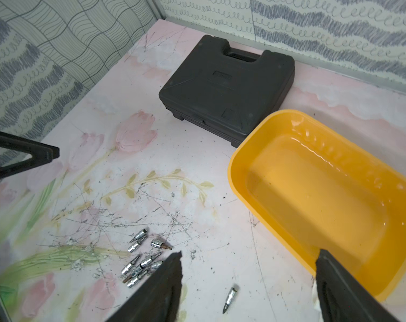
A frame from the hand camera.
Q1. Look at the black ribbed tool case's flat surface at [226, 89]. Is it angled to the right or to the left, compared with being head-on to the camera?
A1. to the left

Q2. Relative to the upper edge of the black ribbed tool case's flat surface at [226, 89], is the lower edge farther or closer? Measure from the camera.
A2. closer

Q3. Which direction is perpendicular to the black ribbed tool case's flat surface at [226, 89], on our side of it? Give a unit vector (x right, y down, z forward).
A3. x=-0.40, y=-0.37, z=-0.84

